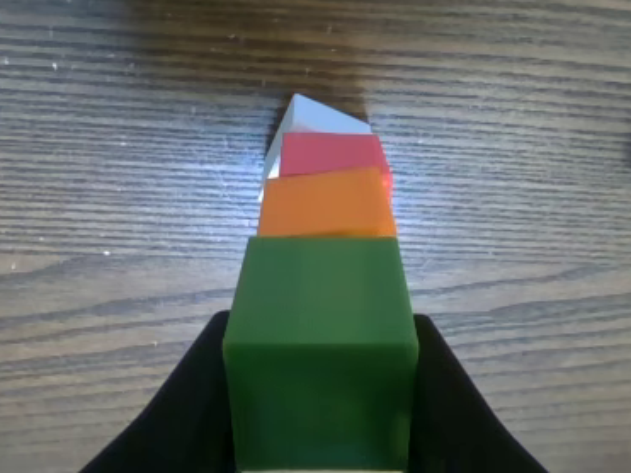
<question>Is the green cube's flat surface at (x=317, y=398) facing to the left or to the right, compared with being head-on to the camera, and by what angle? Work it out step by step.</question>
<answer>Normal (right, down, forward): [-0.05, 0.41, -0.91]
Result: left by 3 deg</answer>
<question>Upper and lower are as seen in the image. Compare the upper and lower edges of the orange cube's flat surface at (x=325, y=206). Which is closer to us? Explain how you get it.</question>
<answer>Normal (right, down, forward): [-0.06, -0.83, -0.55]
Result: lower</answer>
